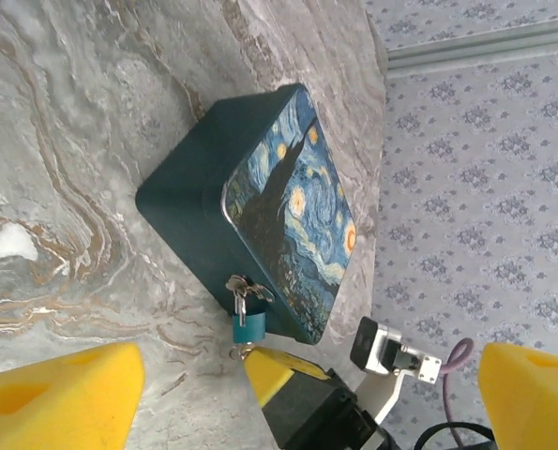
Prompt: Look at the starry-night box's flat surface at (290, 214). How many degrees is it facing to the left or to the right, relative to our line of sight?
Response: to the right by 59°

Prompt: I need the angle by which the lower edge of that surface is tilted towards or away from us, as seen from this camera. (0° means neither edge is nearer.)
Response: away from us by 3°

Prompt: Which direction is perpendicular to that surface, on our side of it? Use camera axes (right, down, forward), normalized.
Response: x=0.84, y=0.04, z=-0.54

